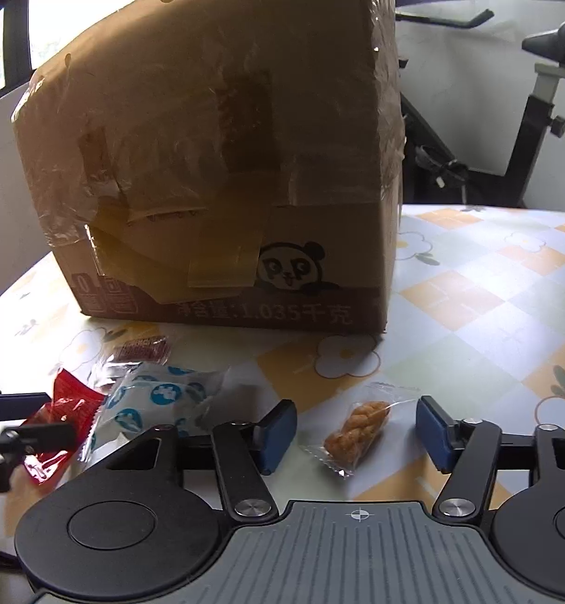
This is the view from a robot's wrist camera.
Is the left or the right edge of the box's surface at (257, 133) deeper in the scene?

Left

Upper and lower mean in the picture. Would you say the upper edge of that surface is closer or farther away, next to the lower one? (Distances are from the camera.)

Closer

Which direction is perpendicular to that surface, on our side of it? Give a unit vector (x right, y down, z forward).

x=-0.28, y=0.61, z=-0.74

